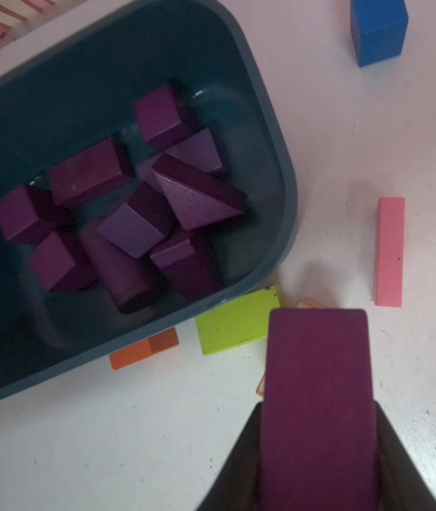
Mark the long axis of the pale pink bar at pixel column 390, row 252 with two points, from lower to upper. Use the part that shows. column 387, row 306 and column 392, row 197
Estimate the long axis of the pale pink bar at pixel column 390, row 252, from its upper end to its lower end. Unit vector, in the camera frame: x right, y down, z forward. x=-0.08, y=1.00, z=-0.04
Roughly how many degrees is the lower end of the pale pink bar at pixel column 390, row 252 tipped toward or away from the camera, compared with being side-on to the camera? Toward by 5 degrees
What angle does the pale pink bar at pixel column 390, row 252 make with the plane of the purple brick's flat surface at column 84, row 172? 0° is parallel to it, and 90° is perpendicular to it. 2 degrees
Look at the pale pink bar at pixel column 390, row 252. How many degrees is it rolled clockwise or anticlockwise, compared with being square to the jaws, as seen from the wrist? Clockwise by 4 degrees
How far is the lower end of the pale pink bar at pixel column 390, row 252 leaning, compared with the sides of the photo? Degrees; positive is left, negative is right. 3
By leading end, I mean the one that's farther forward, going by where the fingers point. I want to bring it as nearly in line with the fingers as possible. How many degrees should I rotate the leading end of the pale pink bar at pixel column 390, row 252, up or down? Turn it down by 60 degrees
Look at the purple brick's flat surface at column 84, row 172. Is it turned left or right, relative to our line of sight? Left
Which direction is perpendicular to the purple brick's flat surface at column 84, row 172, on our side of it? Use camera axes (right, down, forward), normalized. x=-0.45, y=-0.03, z=-0.89
